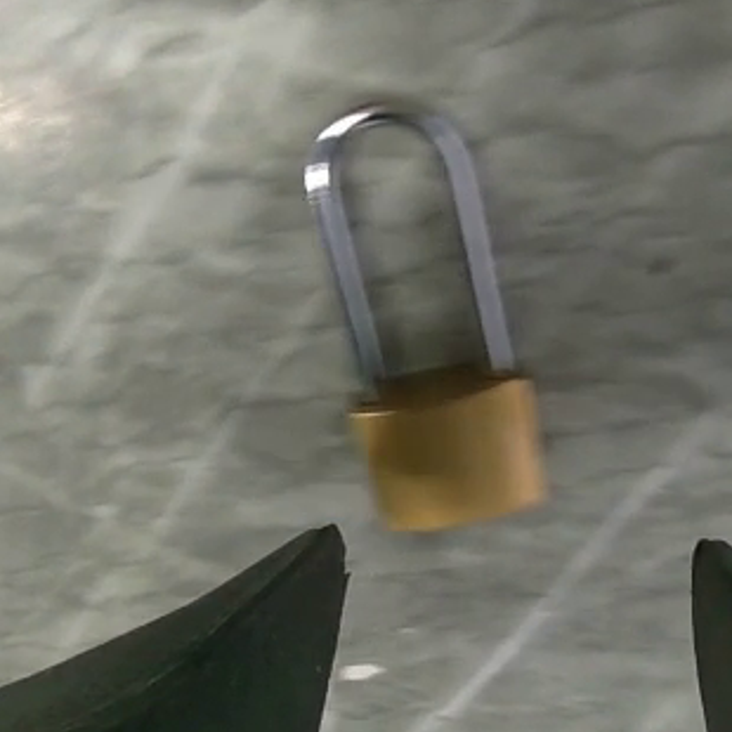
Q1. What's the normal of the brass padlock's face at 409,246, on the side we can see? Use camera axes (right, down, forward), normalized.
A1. (0.03, 0.51, -0.86)

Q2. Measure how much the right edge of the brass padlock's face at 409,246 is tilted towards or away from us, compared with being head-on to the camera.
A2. 4° away

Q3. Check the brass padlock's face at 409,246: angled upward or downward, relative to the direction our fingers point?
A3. up

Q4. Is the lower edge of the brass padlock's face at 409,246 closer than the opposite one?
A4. no

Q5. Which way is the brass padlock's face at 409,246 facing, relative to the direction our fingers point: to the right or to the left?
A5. right

